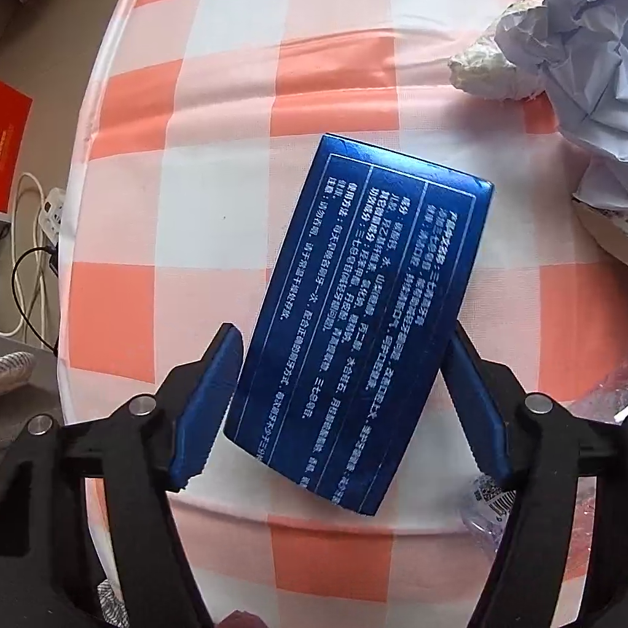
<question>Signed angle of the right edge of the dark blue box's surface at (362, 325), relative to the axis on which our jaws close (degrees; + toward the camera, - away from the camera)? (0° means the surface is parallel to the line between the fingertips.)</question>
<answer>13</answer>
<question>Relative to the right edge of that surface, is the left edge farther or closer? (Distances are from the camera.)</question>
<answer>Farther.</answer>
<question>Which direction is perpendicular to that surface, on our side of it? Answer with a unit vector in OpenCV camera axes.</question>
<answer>[-0.28, 0.04, -0.96]</answer>
